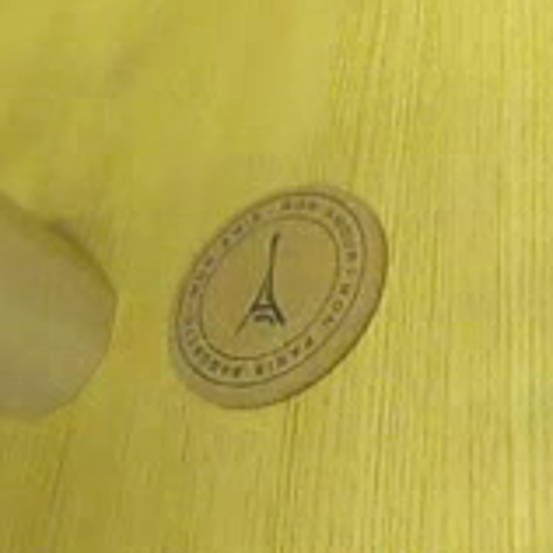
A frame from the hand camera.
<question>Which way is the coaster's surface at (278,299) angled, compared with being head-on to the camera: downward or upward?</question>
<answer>up</answer>
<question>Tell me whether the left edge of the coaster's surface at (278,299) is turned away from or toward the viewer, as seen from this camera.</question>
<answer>away</answer>
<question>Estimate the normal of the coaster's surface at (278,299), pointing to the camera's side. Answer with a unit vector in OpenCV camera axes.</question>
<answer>[-0.61, -0.47, -0.64]</answer>
